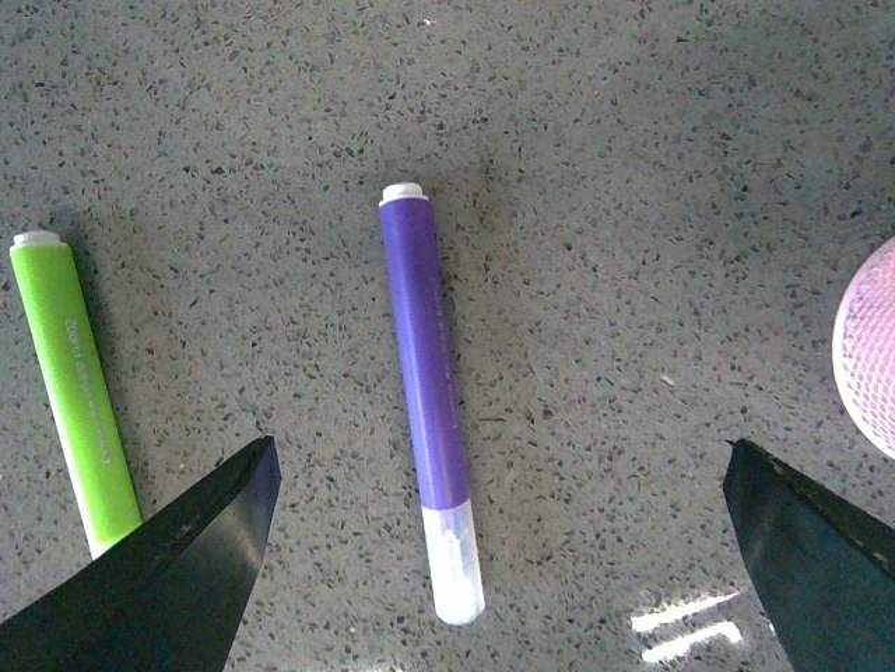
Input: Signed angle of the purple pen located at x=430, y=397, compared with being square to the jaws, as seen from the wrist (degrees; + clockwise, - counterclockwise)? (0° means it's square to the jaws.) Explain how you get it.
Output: Ends: upper x=400, y=183; lower x=463, y=624
Axis, lower to upper (right, down, forward): (-0.14, -0.99, -0.05)
Fingers: (0.00, -0.49, 0.87)
Result: -10
